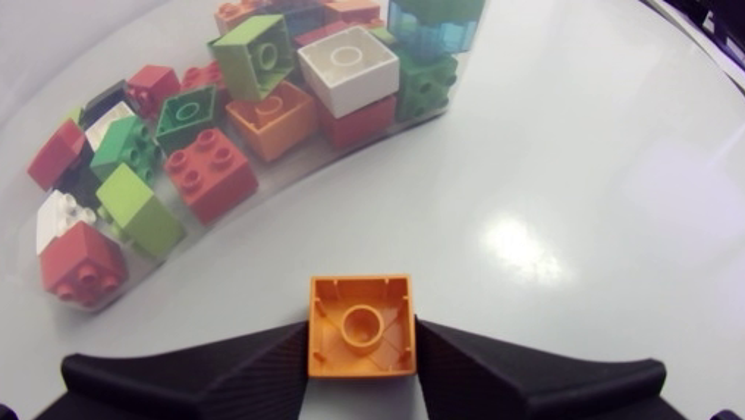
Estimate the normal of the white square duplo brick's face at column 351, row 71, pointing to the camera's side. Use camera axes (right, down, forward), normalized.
(0.55, 0.74, -0.38)

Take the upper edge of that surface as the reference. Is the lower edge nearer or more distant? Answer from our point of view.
More distant

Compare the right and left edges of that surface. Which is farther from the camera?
The right edge

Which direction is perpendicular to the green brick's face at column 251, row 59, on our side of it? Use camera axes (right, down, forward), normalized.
(0.57, 0.74, -0.35)

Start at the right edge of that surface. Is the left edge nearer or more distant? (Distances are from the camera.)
Nearer

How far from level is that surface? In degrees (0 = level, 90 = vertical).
84 degrees

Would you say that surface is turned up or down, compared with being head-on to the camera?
Down

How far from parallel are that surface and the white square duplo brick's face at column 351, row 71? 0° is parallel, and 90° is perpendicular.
2 degrees

